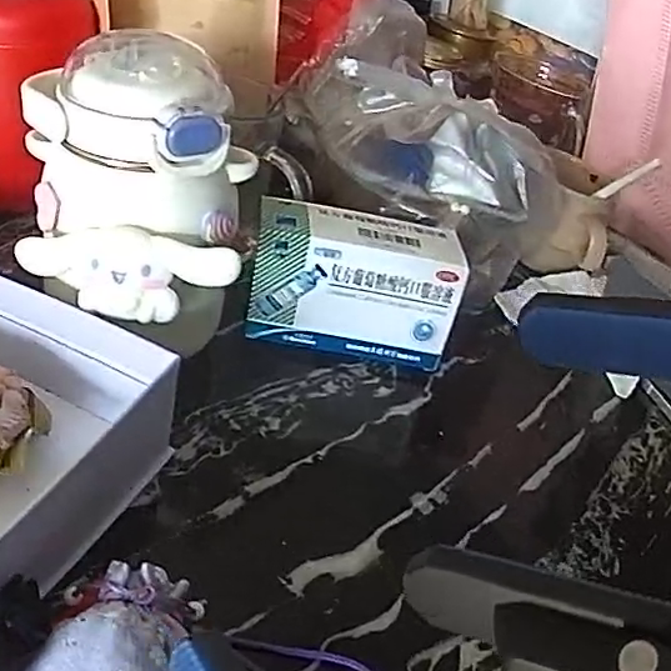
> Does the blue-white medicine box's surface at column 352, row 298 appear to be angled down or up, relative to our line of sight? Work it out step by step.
Normal (right, down, forward): x=0.05, y=0.58, z=-0.81
Result: Down
